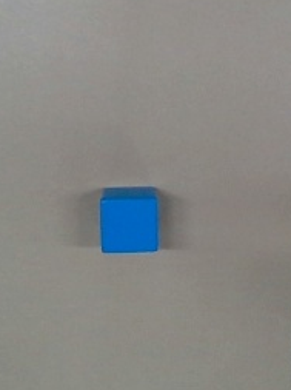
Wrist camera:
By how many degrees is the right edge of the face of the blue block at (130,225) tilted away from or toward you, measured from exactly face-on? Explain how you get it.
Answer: Normal (right, down, forward): [0.00, 0.19, -0.98]
Result: Toward me by 2°.
